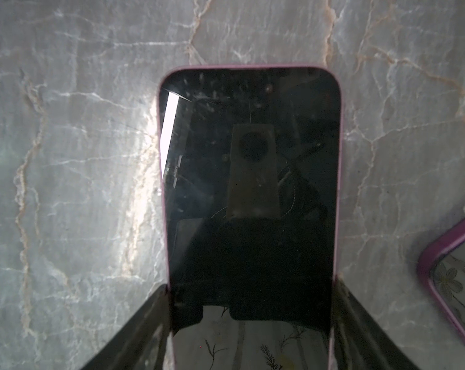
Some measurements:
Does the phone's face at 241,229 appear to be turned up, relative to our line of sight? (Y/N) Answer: N
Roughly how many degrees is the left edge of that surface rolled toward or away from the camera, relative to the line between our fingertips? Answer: 0°
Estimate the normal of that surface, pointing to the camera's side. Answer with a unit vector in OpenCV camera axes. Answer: x=-0.07, y=0.15, z=-0.99
